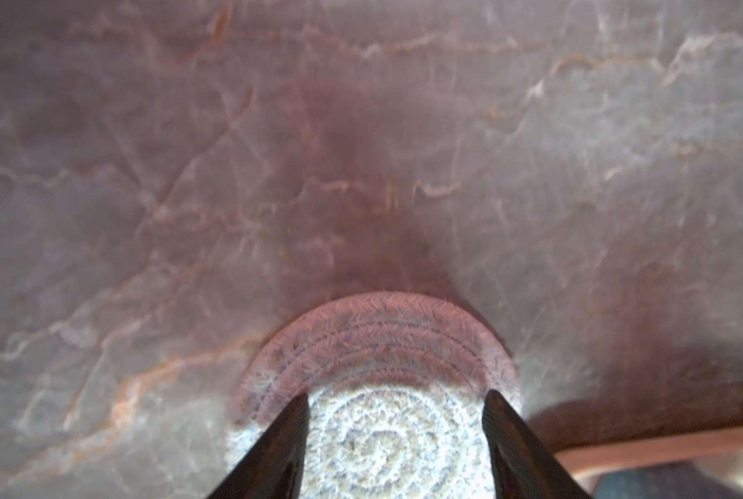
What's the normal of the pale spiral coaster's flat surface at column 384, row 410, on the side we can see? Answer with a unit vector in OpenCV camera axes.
x=-0.02, y=0.18, z=-0.98
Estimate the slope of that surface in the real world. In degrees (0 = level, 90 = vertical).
2 degrees
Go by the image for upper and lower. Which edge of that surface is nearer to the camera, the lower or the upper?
upper
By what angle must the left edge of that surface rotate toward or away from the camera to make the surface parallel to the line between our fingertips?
turn it 4 degrees away from the camera
